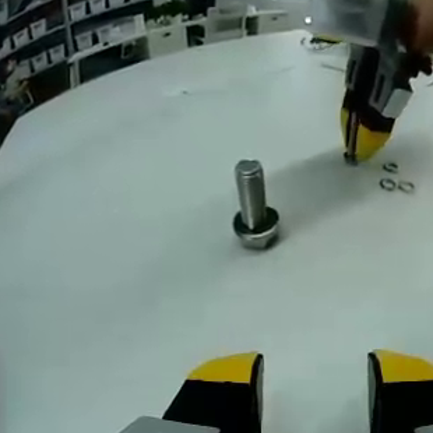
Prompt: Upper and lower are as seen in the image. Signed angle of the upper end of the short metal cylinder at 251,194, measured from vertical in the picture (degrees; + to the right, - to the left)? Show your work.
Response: Ends: upper 248,159; lower 255,229
Result: -6

